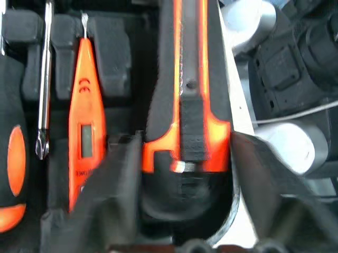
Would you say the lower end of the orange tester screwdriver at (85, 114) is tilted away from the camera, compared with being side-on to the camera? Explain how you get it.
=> Ends: lower (84, 209); upper (88, 14)
Axis, upper to lower (right, down, forward): (0.10, 0.95, -0.31)
Result: No
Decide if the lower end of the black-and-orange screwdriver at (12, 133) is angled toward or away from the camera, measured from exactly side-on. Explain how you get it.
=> Ends: lower (15, 229); upper (10, 37)
Axis, upper to lower (right, down, forward): (0.22, 0.94, -0.25)
Result: Toward
